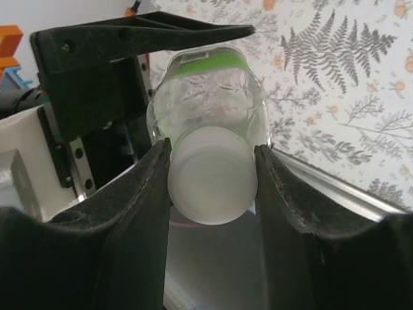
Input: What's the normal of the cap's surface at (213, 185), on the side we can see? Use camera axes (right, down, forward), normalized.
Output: [0.01, 0.33, -0.94]
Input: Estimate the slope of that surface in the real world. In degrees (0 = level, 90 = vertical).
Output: 52°
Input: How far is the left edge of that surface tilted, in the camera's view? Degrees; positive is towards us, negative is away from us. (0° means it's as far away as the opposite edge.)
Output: 2
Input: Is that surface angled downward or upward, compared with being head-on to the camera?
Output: down
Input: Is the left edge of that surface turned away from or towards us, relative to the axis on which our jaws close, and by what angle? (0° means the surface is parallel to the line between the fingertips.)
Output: 2° towards
